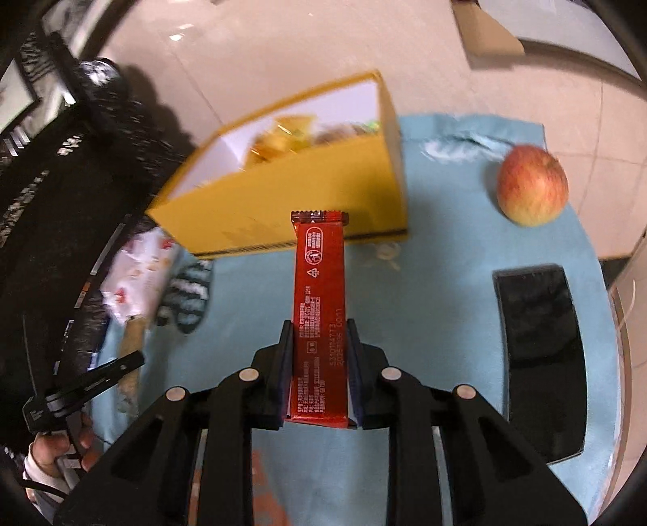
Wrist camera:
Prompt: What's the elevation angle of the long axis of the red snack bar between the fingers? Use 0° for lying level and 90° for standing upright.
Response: 8 degrees.

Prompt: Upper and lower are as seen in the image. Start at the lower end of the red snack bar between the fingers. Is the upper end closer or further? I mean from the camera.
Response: Further.

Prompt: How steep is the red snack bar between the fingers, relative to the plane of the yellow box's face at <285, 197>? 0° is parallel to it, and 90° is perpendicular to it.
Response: 80 degrees.

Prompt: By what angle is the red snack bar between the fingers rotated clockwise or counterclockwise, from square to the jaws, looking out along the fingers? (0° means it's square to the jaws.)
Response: 0 degrees.

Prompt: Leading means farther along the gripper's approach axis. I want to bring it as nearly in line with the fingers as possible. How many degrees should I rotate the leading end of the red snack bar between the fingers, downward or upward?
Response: Turn it down by 46 degrees.

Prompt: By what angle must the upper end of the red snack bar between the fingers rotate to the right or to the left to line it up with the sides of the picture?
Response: 0 degrees.

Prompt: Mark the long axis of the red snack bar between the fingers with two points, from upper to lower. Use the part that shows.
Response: <321, 211> and <319, 427>

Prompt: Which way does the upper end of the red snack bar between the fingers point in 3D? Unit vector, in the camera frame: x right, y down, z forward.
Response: (0.00, -0.87, 0.49)

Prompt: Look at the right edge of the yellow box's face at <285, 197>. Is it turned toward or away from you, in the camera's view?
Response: Toward.

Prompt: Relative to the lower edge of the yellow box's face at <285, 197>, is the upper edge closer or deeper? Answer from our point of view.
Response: Closer.

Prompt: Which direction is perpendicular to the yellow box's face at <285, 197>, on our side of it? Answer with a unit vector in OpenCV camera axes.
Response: (-0.18, 0.84, -0.51)

